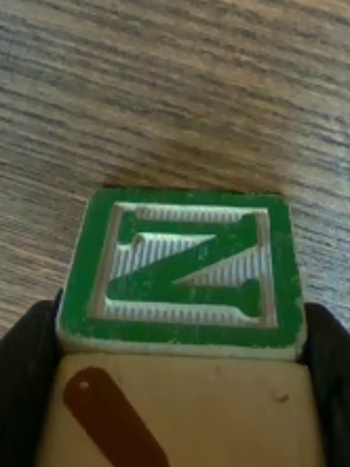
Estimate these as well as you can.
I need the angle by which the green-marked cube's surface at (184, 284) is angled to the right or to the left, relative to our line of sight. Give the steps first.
Normal (right, down, forward): (0.04, -0.78, -0.63)
Result: right by 4°
